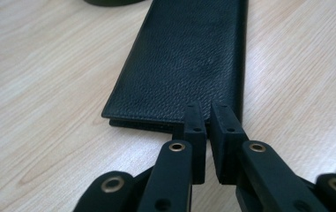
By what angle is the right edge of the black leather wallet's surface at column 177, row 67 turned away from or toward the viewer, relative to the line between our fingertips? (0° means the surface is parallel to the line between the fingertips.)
toward by 7°
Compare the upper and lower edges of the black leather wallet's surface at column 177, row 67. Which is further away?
upper
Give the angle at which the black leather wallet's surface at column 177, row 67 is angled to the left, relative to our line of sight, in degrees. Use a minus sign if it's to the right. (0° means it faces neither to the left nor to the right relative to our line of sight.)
13
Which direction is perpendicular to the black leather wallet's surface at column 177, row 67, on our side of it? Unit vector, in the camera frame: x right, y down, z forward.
(-0.21, -0.49, -0.84)
